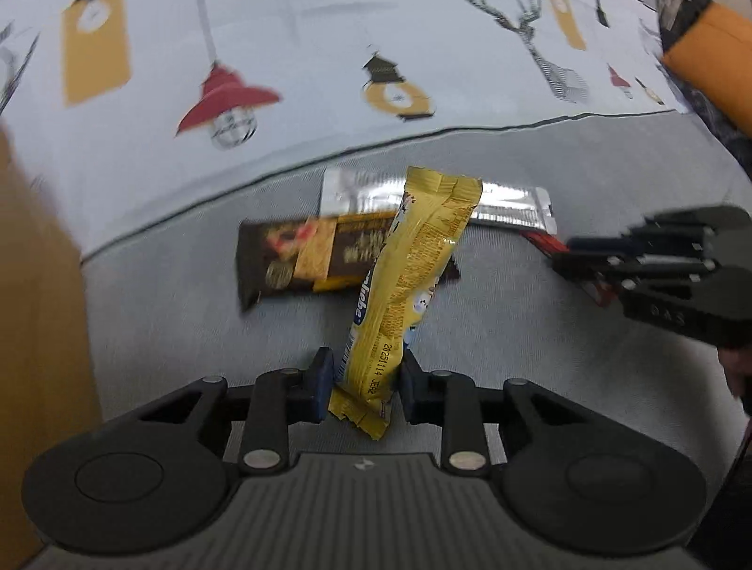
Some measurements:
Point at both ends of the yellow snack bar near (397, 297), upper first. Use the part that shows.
(449, 167) and (343, 427)
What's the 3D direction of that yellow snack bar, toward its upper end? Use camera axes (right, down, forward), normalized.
(0.37, -0.93, -0.06)
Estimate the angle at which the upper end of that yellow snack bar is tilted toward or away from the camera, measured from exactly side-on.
Toward by 5 degrees.
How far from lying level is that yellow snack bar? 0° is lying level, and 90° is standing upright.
33 degrees.
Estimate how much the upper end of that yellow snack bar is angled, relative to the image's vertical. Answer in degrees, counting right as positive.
22
